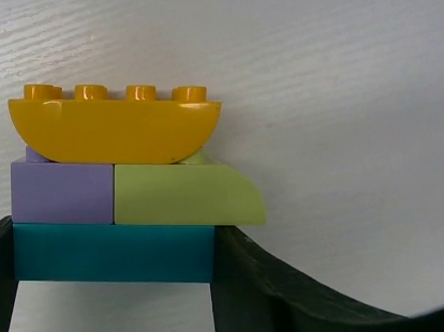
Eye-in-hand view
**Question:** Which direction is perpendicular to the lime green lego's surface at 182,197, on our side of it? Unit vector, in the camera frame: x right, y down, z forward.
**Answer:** [0.22, 0.09, -0.97]

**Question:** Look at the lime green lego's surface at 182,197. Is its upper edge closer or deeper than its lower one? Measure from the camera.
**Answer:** Closer.

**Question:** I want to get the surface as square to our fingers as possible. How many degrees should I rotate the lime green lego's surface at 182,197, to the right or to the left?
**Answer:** 0°.

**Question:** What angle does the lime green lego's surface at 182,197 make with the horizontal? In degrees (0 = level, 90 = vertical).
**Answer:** 5°.

